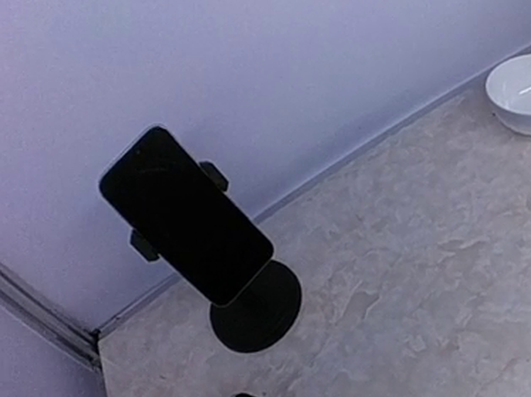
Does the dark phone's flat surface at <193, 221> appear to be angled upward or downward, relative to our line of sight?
downward
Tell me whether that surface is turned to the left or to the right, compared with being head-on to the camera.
to the right
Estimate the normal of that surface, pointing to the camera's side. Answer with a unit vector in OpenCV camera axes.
[0.27, 0.16, -0.95]
